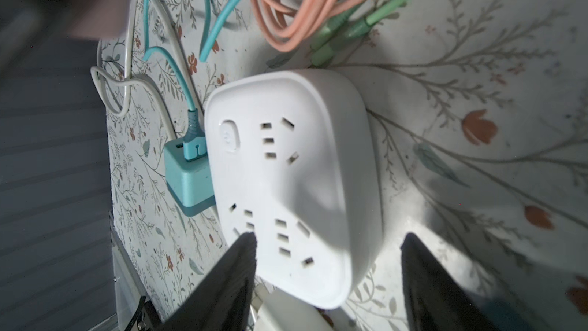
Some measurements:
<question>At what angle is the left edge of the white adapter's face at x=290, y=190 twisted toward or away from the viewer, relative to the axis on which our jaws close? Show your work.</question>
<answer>Normal (right, down, forward): (-0.69, 0.29, -0.66)
Line between the fingertips: (0.99, 0.01, -0.13)
Result: 37° away</answer>
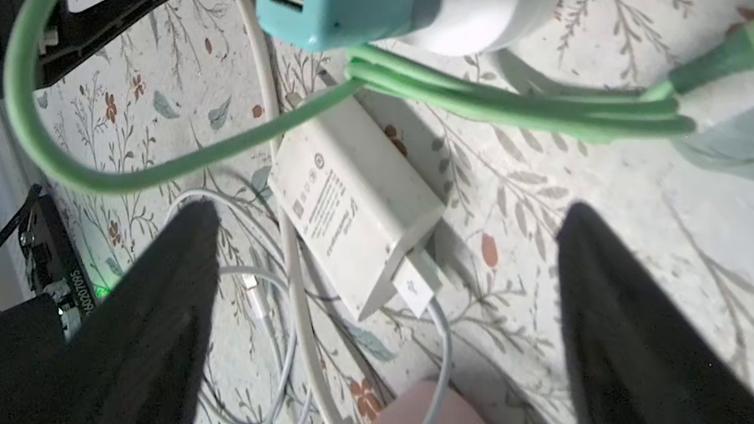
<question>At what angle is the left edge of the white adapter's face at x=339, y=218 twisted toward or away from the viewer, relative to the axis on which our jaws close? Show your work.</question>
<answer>Normal (right, down, forward): (-0.68, 0.32, -0.66)
Line between the fingertips: (1.00, 0.00, -0.01)
Result: 42° away</answer>
